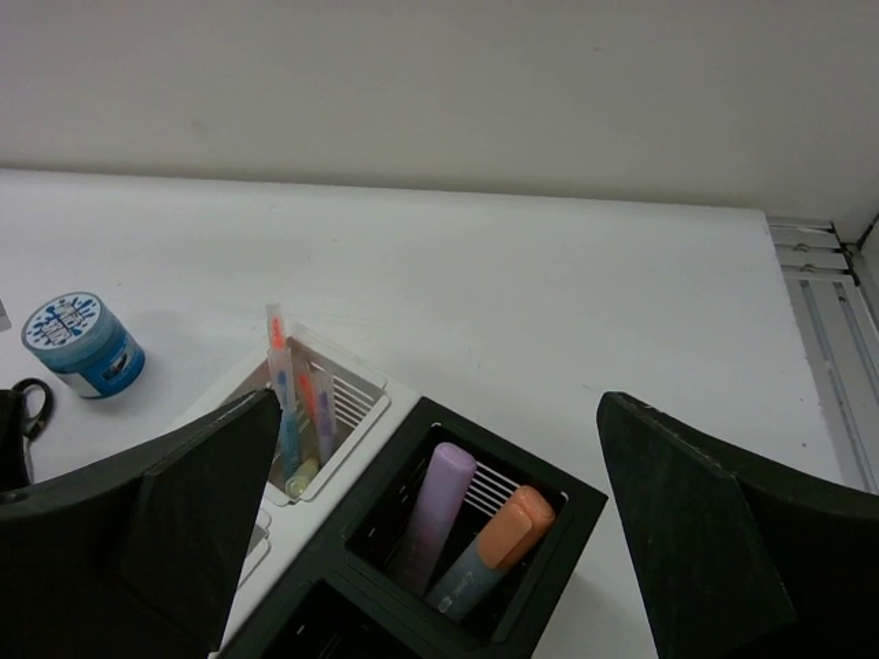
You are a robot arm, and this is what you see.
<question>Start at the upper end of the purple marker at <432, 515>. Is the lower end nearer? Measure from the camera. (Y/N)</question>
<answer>N</answer>
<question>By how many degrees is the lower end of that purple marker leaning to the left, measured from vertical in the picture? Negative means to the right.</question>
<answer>23</answer>
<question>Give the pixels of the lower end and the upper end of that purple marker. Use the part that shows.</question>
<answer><402, 588> and <461, 447></answer>
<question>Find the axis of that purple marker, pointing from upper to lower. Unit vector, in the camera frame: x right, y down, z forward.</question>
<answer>x=-0.30, y=0.86, z=0.41</answer>
